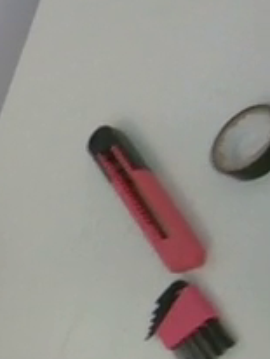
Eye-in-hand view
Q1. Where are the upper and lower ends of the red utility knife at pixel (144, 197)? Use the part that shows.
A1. (97, 128) and (192, 268)

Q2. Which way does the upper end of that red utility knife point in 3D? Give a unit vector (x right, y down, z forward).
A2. [-0.37, -0.58, 0.73]

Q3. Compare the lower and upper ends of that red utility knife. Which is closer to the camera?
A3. the lower end

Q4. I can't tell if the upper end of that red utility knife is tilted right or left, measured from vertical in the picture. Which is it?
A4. left

